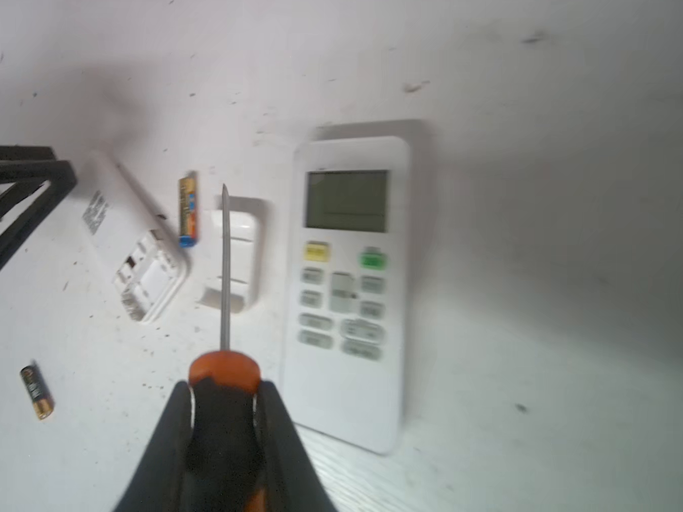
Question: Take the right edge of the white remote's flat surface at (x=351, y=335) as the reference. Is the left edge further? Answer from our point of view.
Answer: yes

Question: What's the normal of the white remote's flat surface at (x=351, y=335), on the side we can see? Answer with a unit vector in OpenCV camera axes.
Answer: (-0.23, -0.01, -0.97)

